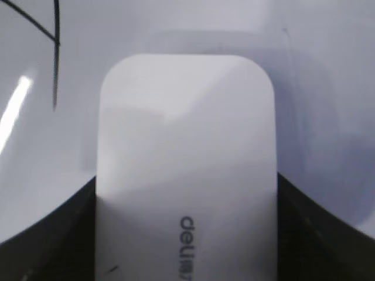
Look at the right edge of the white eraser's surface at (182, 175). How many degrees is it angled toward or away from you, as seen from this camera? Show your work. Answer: Normal (right, down, forward): x=0.04, y=-0.02, z=-1.00
Result: away by 1°
